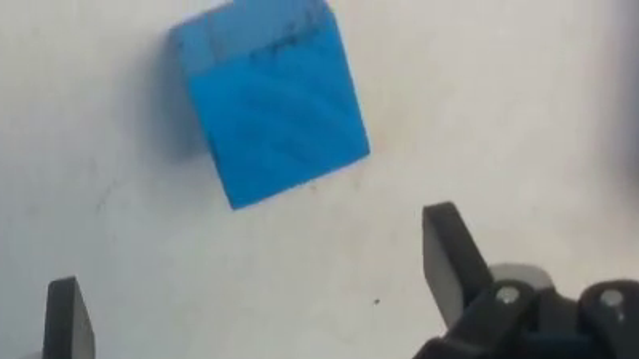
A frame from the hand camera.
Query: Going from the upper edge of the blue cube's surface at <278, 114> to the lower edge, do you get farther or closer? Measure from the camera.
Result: Farther.
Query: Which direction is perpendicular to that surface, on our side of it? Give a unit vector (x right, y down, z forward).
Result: [0.15, 0.39, -0.91]
